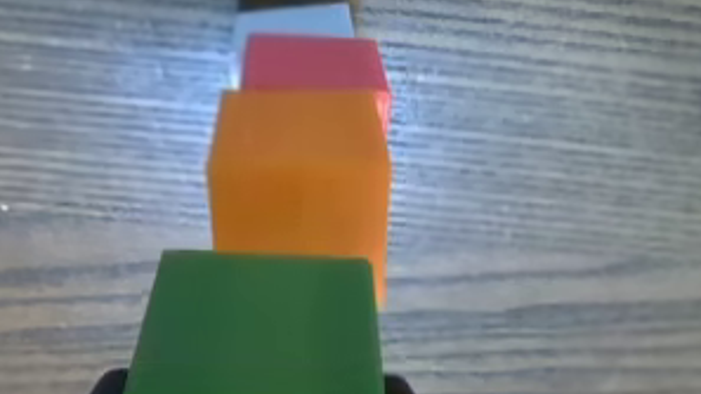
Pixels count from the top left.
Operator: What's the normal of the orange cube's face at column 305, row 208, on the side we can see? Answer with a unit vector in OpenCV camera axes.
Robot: x=0.02, y=0.47, z=-0.88
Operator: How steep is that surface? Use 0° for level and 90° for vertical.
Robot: 3°.
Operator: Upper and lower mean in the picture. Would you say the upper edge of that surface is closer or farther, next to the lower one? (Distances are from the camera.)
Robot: Closer.
